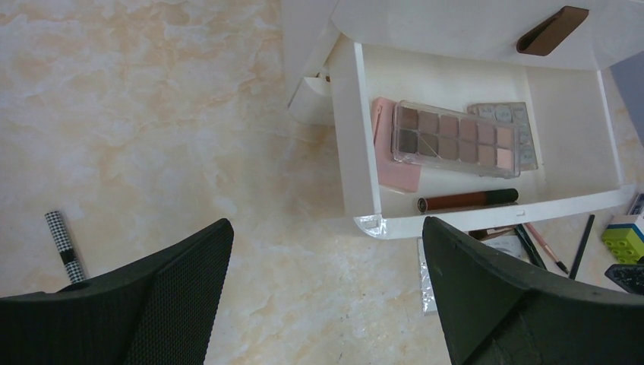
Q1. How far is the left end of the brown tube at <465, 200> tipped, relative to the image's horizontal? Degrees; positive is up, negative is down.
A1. -6

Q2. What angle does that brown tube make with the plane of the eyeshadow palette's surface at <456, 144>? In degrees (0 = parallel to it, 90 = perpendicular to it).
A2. 2°

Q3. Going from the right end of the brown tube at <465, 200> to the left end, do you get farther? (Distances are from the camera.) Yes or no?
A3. No

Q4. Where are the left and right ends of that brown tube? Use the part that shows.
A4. <417, 205> and <518, 194>

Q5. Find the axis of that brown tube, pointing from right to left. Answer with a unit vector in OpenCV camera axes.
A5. x=-0.97, y=0.07, z=-0.25

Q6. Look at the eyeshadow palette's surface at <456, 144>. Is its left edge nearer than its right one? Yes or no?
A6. Yes

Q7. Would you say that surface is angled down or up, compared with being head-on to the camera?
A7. Up

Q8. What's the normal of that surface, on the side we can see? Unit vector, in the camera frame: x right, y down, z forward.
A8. x=0.27, y=-0.12, z=-0.95

